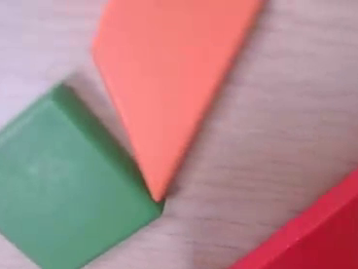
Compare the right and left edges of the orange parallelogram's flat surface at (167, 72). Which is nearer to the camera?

right

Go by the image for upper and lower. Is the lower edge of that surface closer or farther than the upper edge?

farther

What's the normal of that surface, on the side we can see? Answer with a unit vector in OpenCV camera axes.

(-0.15, 0.29, -0.95)

